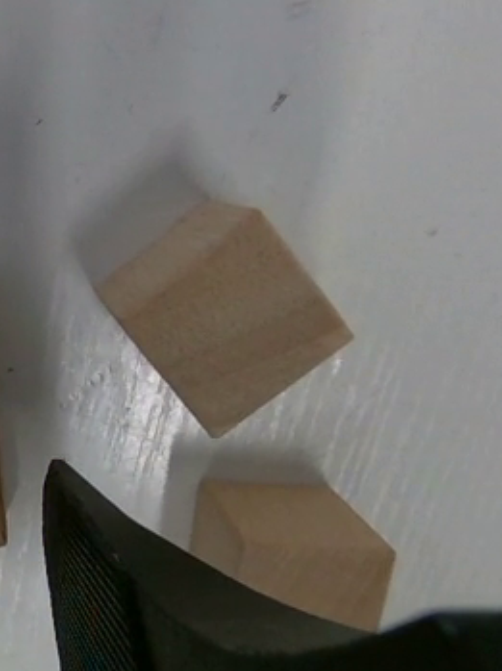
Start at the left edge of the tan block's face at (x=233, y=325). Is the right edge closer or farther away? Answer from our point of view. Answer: Farther away.
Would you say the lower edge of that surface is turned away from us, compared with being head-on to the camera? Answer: Yep.
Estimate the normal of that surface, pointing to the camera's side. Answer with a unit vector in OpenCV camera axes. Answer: x=0.33, y=0.24, z=-0.92
